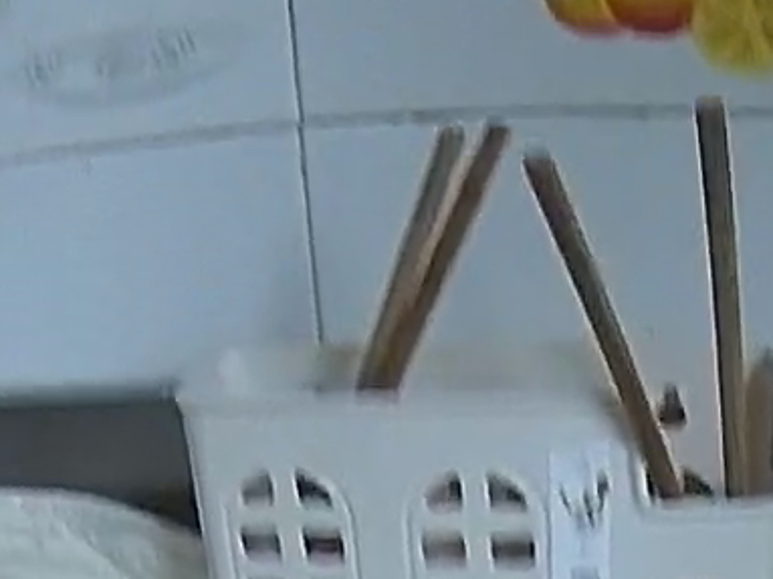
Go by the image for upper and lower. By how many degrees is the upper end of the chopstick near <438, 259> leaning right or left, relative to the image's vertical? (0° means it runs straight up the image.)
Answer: right by 24 degrees
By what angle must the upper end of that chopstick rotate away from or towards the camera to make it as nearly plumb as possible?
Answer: turn it away from the camera by 17 degrees
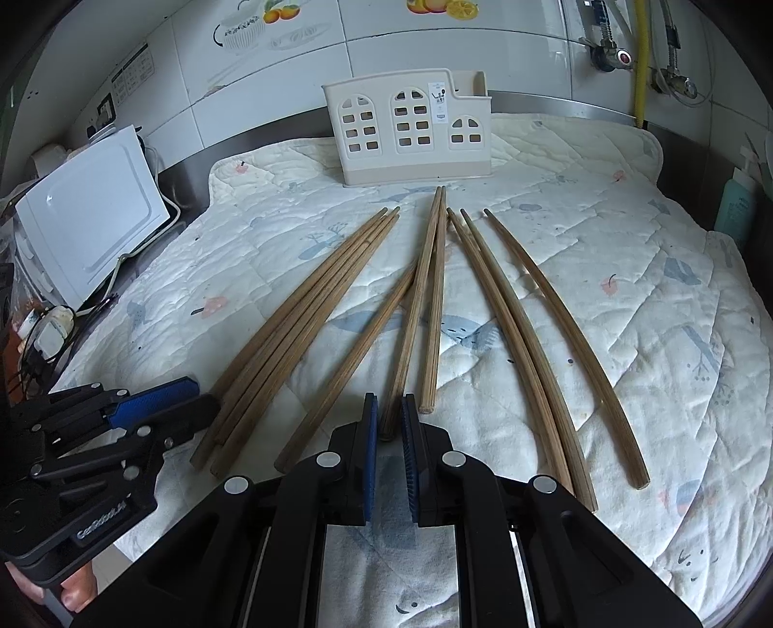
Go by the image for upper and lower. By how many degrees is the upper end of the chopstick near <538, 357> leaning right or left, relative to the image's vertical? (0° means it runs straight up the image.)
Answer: left by 23 degrees
